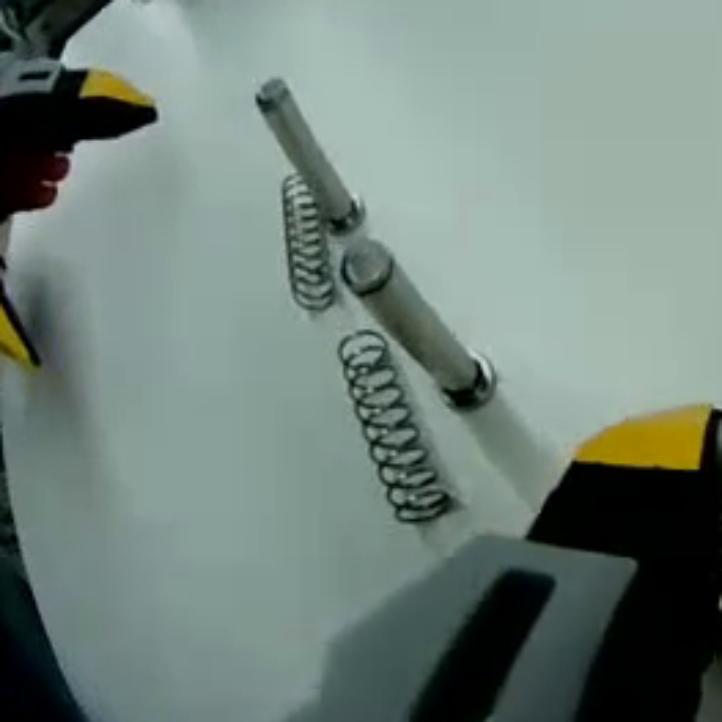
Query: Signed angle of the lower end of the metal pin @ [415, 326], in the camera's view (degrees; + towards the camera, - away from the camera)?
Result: -54
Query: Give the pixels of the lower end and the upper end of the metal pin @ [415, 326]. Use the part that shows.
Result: [487, 399] and [350, 247]
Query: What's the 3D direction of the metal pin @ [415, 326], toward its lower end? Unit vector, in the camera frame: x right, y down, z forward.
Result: x=0.50, y=0.40, z=0.77
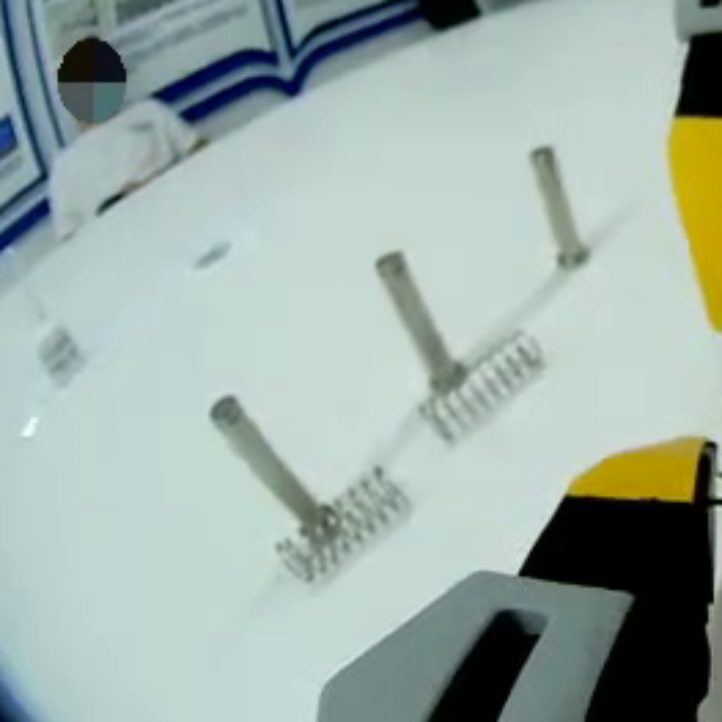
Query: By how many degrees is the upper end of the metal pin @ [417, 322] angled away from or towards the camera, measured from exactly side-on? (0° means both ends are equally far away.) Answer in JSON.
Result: {"direction": "towards", "degrees": 31}
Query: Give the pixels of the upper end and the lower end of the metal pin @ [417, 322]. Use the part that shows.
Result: [385, 255] and [453, 387]
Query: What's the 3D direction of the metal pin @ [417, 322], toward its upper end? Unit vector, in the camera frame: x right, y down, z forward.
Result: x=-0.45, y=-0.73, z=-0.52
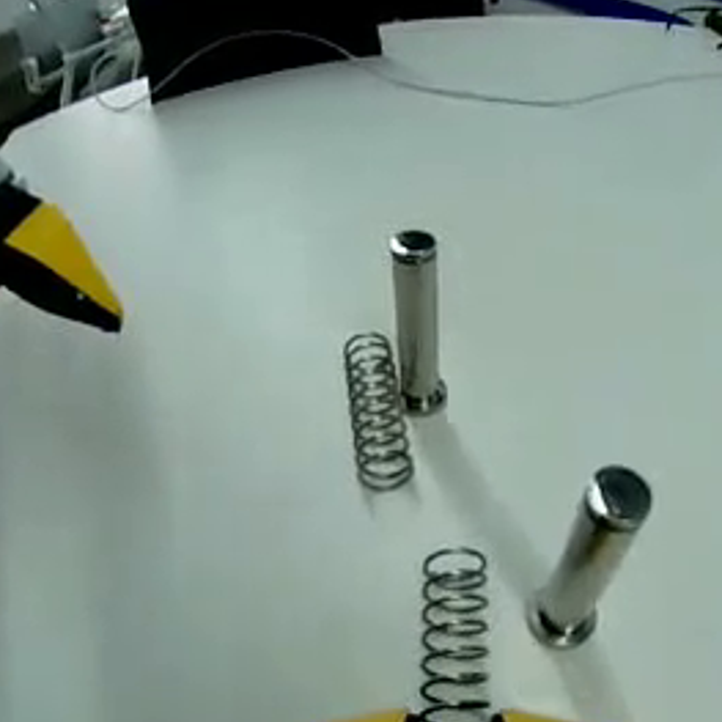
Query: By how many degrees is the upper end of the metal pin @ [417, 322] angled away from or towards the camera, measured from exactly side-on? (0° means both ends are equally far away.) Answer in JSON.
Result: {"direction": "towards", "degrees": 42}
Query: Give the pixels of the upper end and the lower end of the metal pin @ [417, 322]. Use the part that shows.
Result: [411, 231] and [423, 413]
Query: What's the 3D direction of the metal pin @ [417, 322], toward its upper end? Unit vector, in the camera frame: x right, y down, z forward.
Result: x=-0.12, y=-0.71, z=-0.69
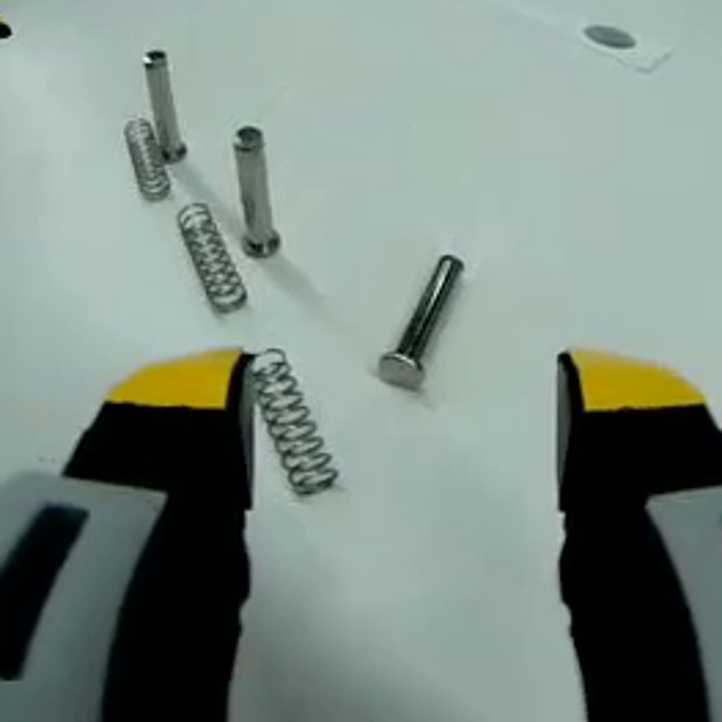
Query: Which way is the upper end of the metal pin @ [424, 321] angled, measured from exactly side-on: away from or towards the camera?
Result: away
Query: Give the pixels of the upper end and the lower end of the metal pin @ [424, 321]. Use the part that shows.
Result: [454, 256] and [393, 385]
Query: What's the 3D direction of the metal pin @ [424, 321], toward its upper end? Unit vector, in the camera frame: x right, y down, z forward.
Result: x=0.40, y=-0.74, z=0.54
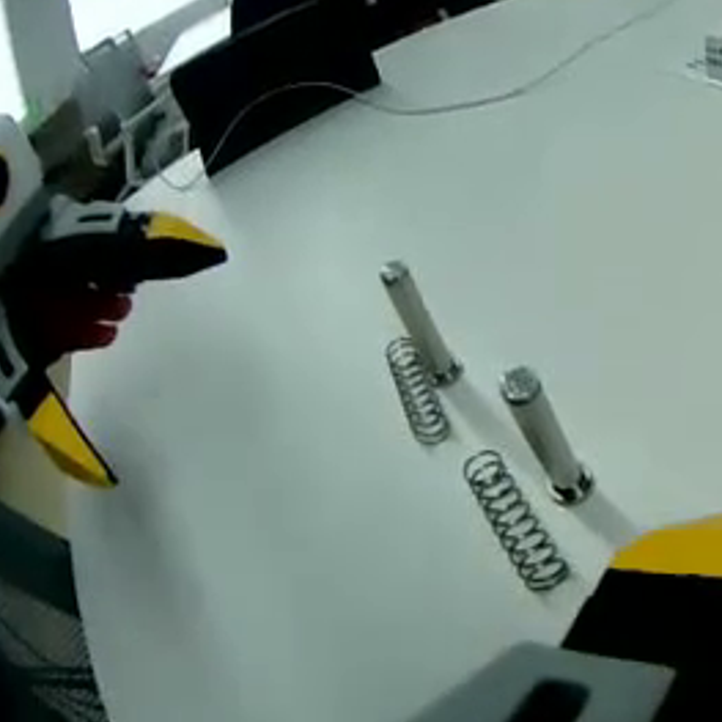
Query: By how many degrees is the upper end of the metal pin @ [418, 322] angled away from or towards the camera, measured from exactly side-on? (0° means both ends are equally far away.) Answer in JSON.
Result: {"direction": "towards", "degrees": 39}
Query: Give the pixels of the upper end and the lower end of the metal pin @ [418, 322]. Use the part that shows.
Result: [389, 263] and [450, 381]
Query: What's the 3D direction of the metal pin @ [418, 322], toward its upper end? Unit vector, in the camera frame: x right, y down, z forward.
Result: x=-0.44, y=-0.64, z=-0.63
